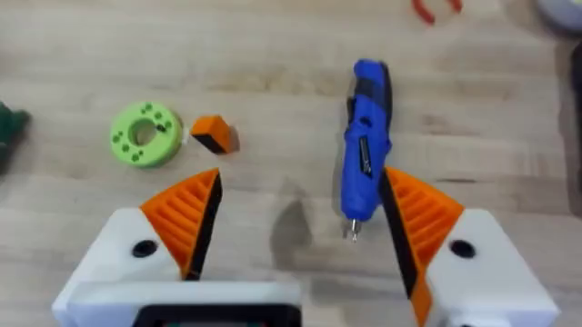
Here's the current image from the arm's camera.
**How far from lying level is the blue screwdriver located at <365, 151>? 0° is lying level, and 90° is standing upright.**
2°

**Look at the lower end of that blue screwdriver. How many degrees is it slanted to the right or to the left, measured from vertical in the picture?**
8° left

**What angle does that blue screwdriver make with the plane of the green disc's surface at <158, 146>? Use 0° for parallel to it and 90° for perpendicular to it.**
2°

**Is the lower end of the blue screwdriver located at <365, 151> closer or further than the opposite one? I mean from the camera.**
closer

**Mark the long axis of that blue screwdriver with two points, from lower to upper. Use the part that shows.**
<352, 240> and <379, 60>

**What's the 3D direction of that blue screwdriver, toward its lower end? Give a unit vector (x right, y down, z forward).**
[-0.20, 0.94, -0.27]

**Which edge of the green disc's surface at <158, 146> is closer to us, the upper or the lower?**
lower

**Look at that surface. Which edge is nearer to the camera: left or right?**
right

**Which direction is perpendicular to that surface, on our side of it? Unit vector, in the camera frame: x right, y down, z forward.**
[-0.09, -0.25, -0.96]

